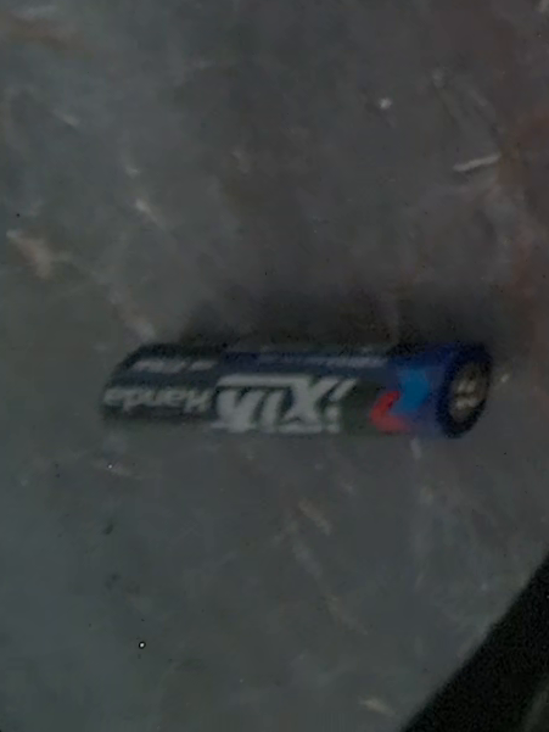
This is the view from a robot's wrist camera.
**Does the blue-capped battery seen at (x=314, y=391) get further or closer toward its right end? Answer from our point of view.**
Closer

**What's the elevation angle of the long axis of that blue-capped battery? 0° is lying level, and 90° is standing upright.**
1°

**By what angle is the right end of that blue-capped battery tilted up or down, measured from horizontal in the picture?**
Down by 2°

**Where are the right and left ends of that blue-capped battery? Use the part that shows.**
(x=486, y=396) and (x=104, y=386)

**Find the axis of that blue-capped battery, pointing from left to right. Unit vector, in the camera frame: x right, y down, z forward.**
[0.75, 0.13, -0.65]

